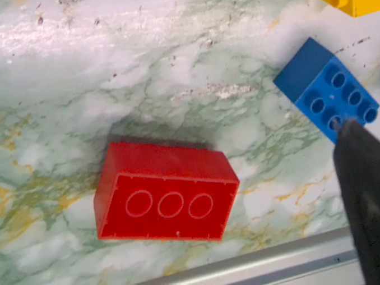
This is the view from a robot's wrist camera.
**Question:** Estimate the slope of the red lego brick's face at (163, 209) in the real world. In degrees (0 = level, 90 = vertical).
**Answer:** 5 deg

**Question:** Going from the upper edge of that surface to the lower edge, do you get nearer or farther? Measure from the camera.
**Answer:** farther

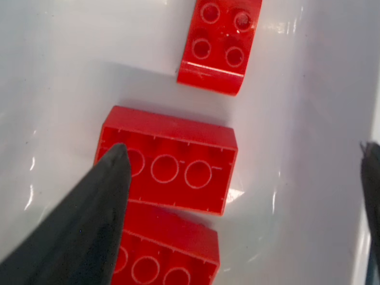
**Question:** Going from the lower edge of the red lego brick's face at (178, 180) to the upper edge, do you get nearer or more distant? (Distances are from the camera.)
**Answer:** nearer

